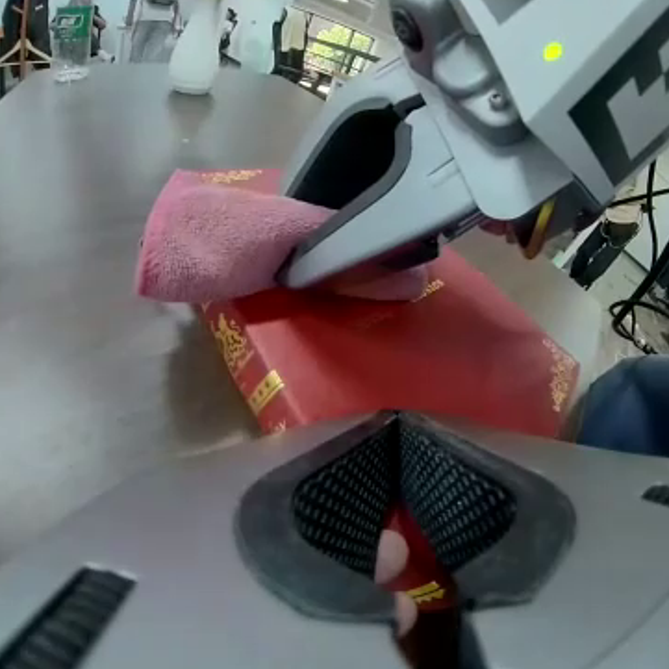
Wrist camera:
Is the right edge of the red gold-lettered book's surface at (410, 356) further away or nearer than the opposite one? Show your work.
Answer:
Normal (right, down, forward): (0.20, -0.58, -0.79)
Result: further away
